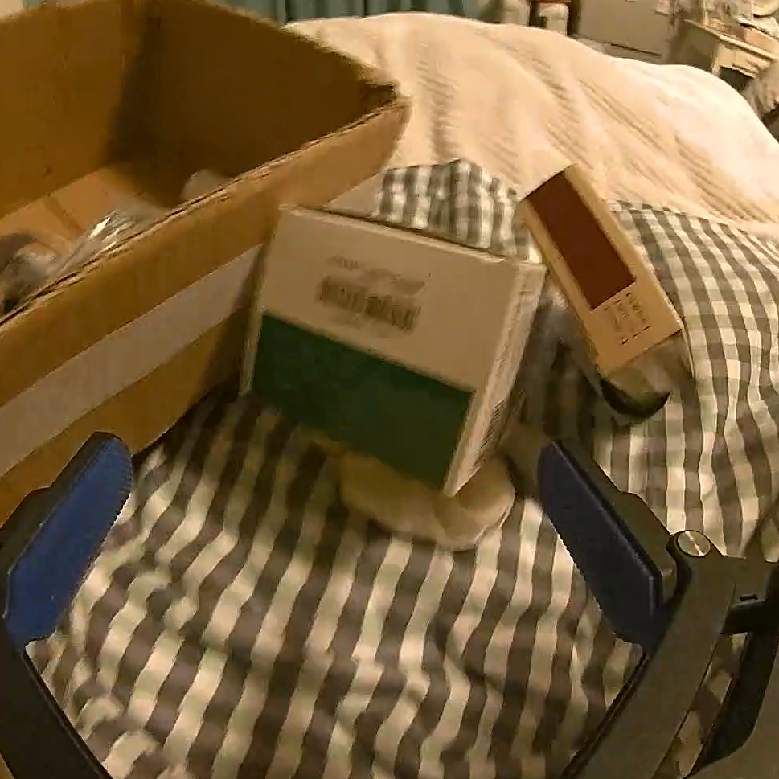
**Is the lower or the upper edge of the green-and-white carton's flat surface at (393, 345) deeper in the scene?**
Lower

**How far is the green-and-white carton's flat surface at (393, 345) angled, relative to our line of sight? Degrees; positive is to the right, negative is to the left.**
-27

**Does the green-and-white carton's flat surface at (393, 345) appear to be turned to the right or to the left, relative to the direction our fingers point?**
Left

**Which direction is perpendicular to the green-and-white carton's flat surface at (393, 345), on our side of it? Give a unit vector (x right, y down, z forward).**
[-0.46, 0.20, -0.87]

